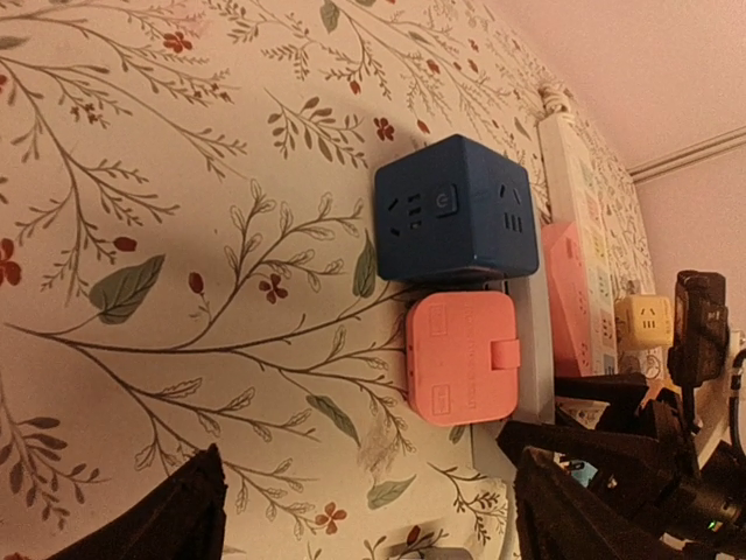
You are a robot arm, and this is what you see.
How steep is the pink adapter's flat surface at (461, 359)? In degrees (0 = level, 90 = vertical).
29°.

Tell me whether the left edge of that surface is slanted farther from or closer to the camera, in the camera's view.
Closer.

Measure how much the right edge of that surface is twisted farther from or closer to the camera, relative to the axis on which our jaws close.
Farther by 11°.

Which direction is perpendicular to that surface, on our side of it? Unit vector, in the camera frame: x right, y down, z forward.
[0.19, -0.13, -0.97]

